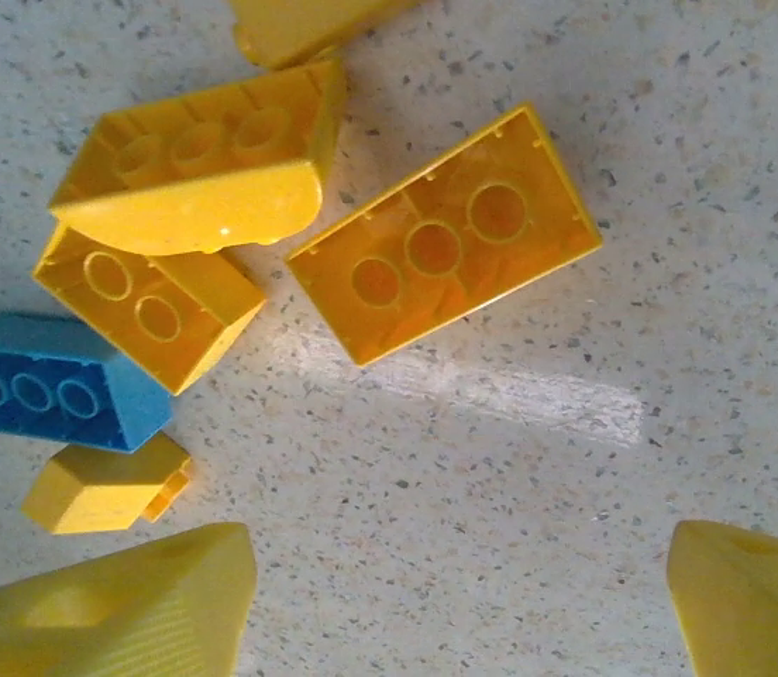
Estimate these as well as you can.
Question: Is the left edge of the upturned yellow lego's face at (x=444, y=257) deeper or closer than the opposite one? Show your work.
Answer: Normal (right, down, forward): [-0.31, 0.39, -0.87]
Result: Deeper

